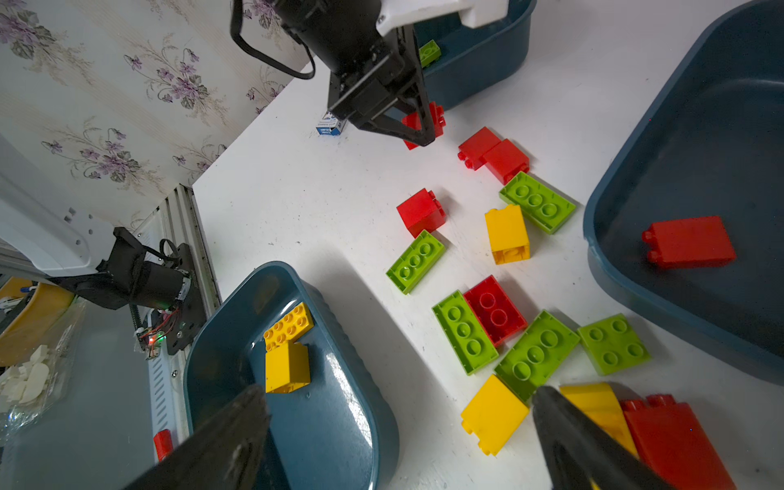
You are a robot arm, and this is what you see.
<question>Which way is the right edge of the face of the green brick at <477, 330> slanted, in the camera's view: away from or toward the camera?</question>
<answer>toward</answer>
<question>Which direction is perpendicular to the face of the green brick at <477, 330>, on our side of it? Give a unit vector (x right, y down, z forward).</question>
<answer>(-0.49, -0.37, -0.79)</answer>
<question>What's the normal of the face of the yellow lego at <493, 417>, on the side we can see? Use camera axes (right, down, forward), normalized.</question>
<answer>(-0.42, -0.41, -0.81)</answer>
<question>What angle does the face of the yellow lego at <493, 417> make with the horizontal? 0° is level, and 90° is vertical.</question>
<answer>0 degrees</answer>
